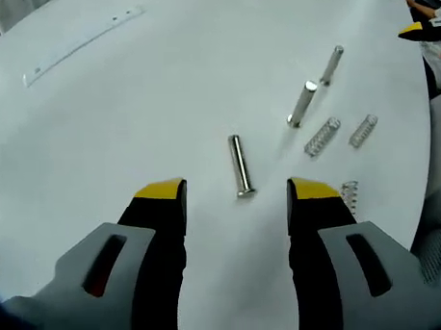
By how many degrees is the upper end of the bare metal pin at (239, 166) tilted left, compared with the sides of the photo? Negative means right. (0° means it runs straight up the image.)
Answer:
13
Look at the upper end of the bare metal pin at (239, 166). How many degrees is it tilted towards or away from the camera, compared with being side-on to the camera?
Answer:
27 degrees away
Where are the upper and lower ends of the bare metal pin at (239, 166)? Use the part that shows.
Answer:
(232, 135) and (246, 196)
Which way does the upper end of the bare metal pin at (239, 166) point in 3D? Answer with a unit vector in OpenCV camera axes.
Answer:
(-0.14, -0.87, 0.47)
